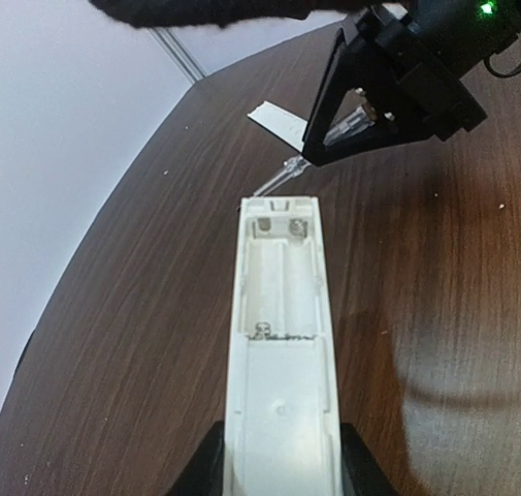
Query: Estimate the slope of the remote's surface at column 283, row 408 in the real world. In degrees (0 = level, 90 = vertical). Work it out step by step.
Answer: Normal (right, down, forward): [-0.08, -0.67, -0.74]
Up: [-0.53, -0.56, -0.63]
Result: 27 deg
